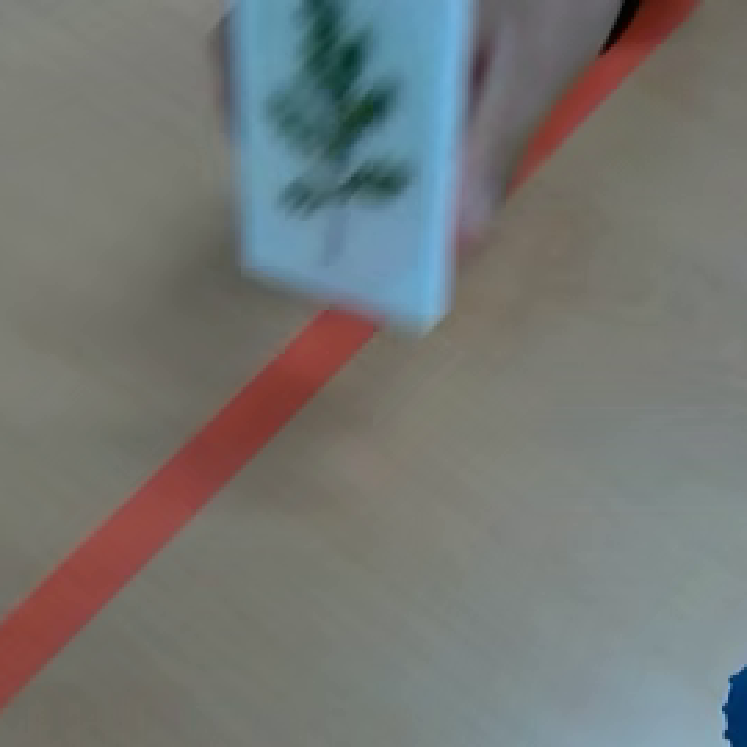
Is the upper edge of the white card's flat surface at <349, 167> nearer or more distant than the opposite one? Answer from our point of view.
Nearer

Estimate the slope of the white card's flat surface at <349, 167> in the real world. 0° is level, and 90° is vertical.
74 degrees

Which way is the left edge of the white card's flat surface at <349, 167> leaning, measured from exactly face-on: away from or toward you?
Away

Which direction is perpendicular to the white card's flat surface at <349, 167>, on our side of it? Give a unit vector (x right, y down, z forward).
(-0.45, 0.48, -0.75)

